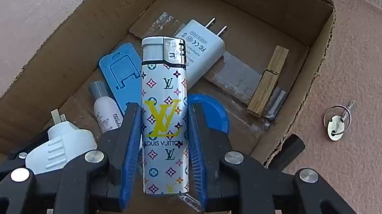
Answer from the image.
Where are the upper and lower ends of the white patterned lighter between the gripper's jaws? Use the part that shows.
[165, 36] and [164, 195]
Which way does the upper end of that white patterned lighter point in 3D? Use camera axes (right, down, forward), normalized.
x=-0.01, y=-1.00, z=0.04
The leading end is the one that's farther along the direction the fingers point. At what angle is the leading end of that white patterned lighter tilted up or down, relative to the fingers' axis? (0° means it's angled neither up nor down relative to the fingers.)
Up by 59 degrees.
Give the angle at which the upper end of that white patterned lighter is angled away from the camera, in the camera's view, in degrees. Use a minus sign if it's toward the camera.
0
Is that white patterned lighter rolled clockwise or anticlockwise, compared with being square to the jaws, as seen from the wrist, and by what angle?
Clockwise by 1 degree.
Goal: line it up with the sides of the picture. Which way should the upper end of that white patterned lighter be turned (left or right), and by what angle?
Turn it left by 1 degree.
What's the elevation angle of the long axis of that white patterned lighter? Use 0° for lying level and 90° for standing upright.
13 degrees.
